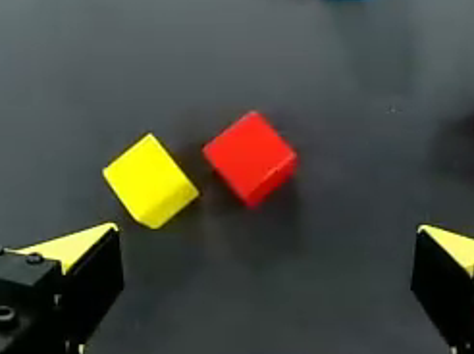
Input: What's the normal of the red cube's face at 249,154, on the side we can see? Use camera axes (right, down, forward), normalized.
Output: (-0.13, -0.25, -0.96)
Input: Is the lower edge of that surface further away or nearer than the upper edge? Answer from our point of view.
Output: Nearer
